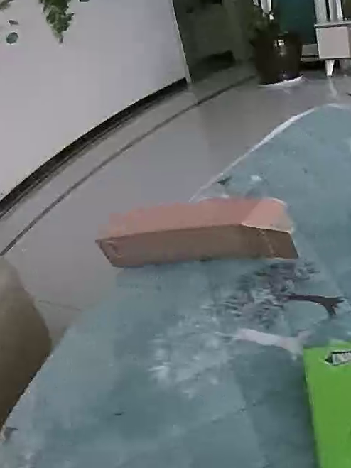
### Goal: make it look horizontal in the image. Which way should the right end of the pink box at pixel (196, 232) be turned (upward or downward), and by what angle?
turn it down by 6°

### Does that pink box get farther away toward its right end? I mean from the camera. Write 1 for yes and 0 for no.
0

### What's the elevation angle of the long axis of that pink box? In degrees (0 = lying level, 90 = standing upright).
0°

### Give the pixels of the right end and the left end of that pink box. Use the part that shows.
(298, 226) and (97, 246)

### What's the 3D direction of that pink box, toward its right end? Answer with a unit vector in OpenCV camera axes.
[0.80, -0.05, -0.59]

